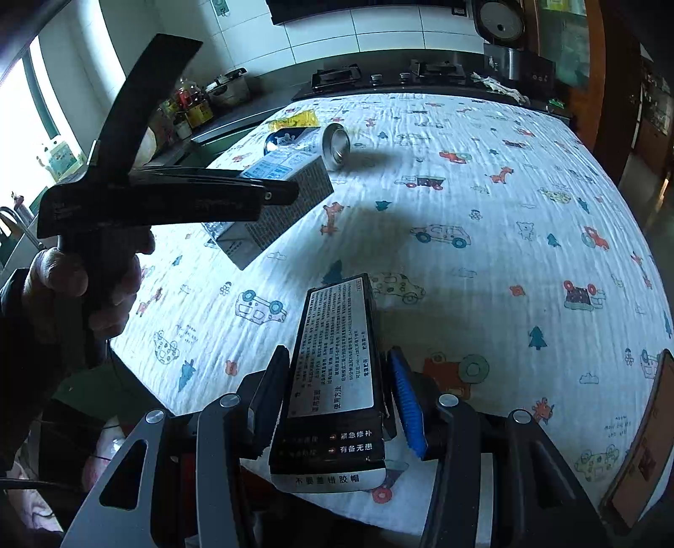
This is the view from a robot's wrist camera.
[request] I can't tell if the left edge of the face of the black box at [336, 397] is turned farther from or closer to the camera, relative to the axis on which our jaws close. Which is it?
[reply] farther
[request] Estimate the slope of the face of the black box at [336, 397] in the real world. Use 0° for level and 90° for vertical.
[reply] 21°
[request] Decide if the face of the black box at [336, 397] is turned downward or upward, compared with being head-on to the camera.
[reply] up
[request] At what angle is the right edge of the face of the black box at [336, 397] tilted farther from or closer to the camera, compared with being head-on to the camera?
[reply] 19° closer
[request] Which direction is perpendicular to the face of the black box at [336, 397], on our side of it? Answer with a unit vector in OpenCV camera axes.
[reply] [-0.27, -0.84, -0.47]
